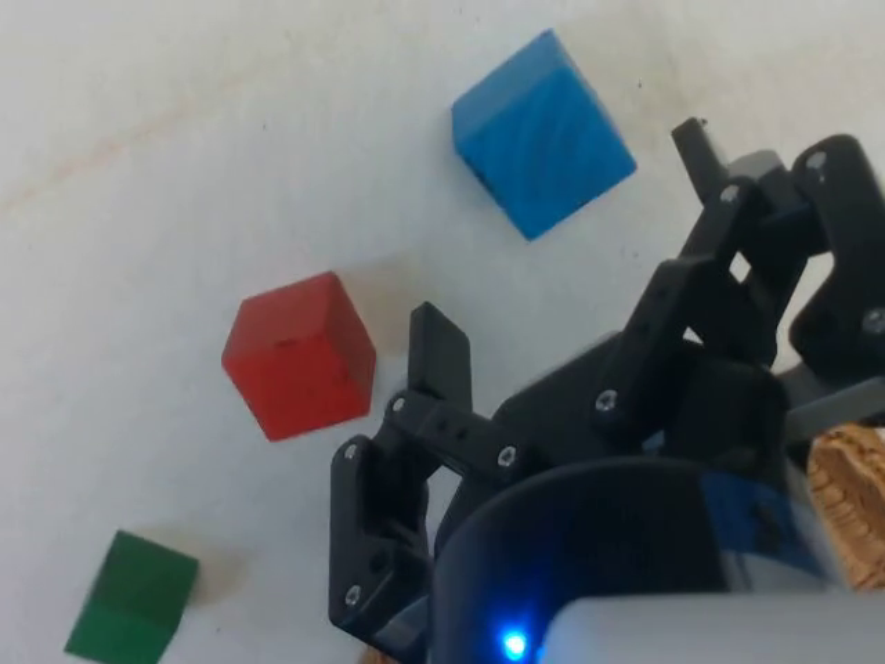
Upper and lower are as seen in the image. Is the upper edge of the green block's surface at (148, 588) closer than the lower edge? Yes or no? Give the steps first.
Normal (right, down, forward): (0.51, -0.73, -0.46)
Result: No.
